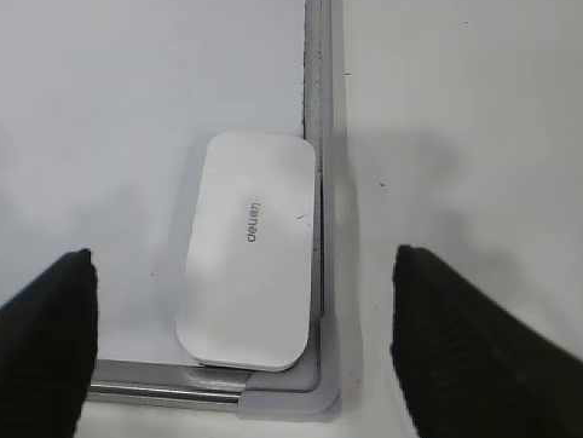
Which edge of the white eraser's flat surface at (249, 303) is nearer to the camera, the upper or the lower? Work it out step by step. Normal (right, down, forward): [0.04, -0.39, -0.92]
Result: Lower.
